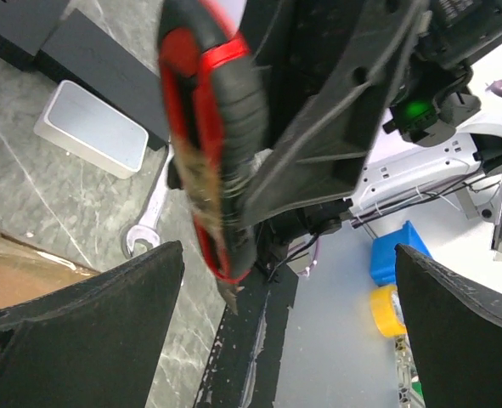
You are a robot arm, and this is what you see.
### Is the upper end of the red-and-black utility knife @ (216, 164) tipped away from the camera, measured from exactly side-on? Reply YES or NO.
NO

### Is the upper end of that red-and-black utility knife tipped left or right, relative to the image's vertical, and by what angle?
left by 6 degrees

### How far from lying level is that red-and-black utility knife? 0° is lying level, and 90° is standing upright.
42 degrees

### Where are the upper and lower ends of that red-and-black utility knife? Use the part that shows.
(198, 0) and (233, 311)

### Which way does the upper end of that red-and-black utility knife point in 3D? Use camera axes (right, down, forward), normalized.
(-0.01, -0.66, -0.75)

